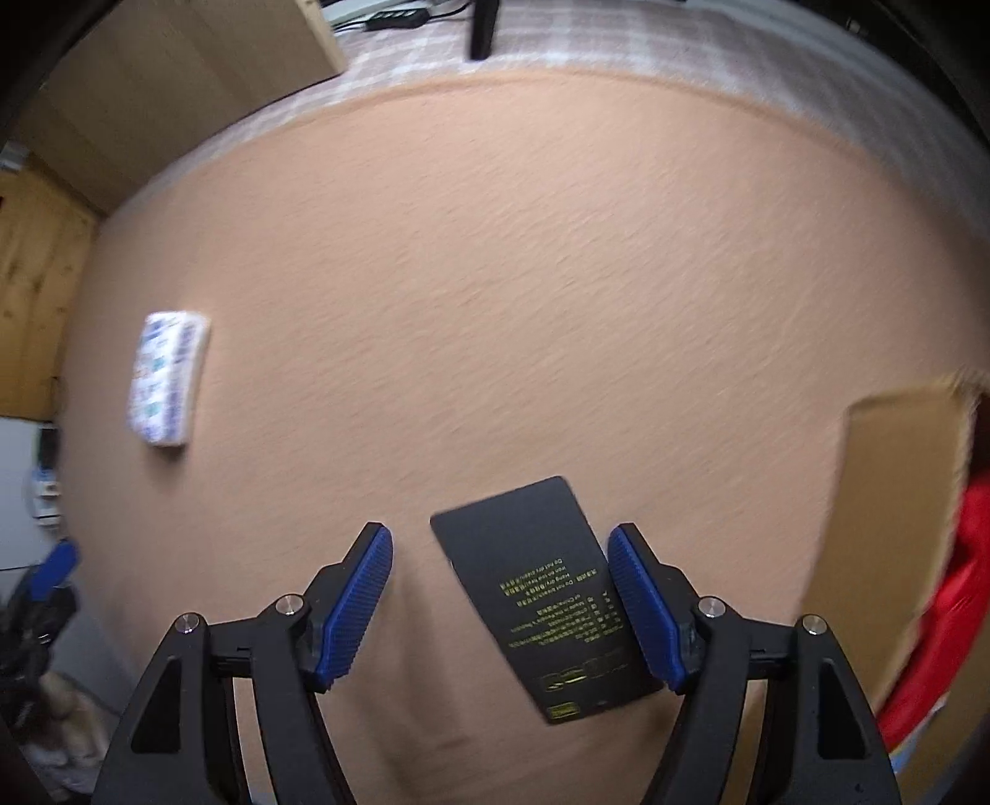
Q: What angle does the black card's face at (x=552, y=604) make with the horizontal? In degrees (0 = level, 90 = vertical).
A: 0°
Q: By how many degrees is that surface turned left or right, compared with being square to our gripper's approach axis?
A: left by 15°
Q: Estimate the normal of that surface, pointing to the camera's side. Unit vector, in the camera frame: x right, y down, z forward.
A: (-0.24, -0.11, -0.96)
